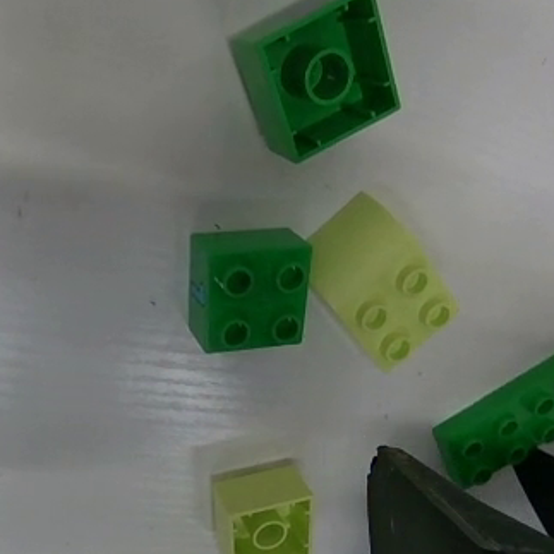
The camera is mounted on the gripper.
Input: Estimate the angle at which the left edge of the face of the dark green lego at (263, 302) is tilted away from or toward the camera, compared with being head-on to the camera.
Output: 24° toward
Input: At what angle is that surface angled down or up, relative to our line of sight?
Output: 23° down
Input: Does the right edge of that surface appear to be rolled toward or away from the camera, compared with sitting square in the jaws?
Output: away
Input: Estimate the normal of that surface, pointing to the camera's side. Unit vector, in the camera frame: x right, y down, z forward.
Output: [0.39, 0.33, -0.86]
